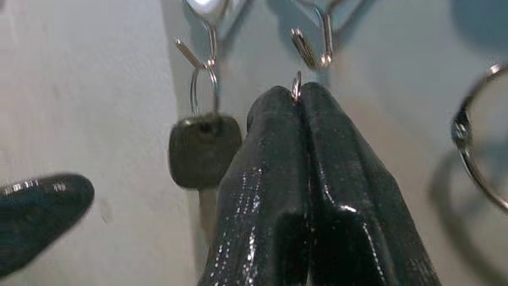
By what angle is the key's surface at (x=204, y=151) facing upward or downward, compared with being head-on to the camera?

34 deg down

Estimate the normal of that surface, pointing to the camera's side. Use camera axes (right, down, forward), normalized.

[0.17, 0.54, -0.83]

